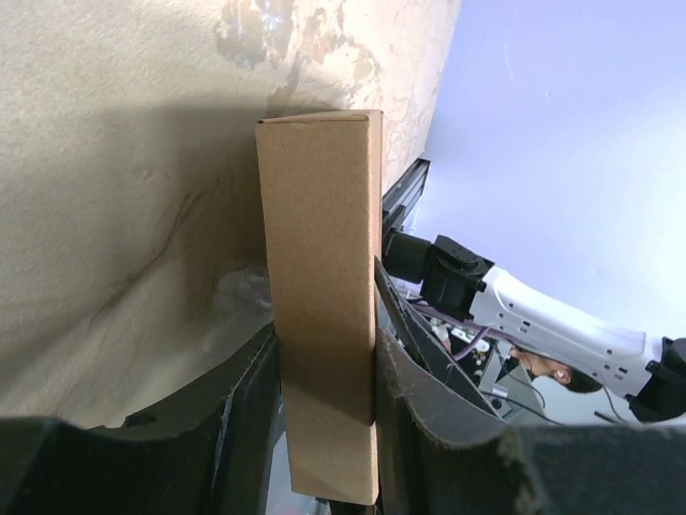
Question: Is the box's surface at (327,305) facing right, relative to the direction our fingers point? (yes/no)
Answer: no

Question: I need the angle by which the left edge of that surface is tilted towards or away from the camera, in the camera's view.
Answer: away by 12°

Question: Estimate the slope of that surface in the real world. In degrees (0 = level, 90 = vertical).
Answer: 79°

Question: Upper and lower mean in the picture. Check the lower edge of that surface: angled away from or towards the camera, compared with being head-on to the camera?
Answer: away

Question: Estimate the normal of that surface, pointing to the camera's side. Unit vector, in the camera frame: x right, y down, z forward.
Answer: (-0.15, 0.34, -0.93)

